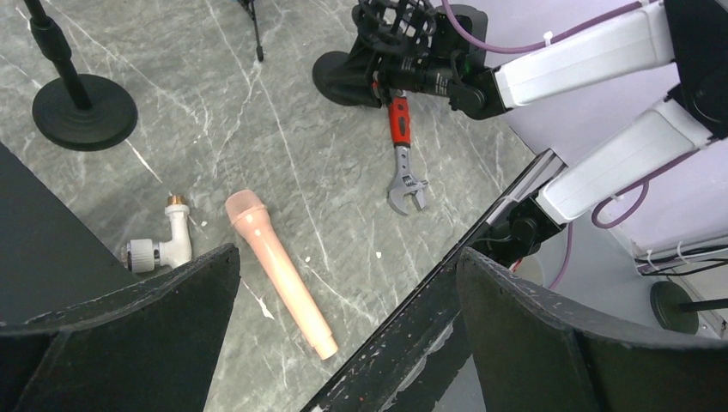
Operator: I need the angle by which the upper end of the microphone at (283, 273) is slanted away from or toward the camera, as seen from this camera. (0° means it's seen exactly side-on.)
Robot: Away by 1 degree
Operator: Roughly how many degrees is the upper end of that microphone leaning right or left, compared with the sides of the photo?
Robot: Left by 31 degrees
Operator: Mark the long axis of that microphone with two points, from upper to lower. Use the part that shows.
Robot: (235, 193) and (331, 355)
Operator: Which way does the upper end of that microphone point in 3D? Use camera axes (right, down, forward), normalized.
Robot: [-0.52, -0.85, 0.07]
